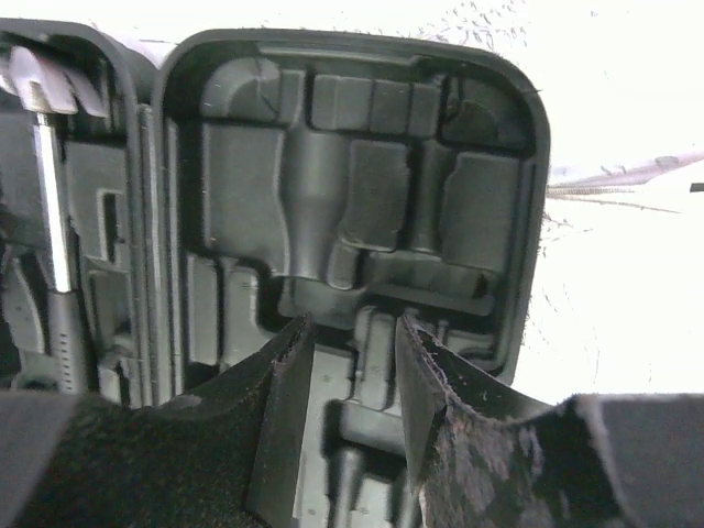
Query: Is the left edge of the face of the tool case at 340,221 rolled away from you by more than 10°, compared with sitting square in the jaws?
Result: yep
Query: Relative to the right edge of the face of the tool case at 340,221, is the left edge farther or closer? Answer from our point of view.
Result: farther
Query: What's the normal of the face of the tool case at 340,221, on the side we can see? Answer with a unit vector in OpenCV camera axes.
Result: [-0.39, 0.21, -0.90]
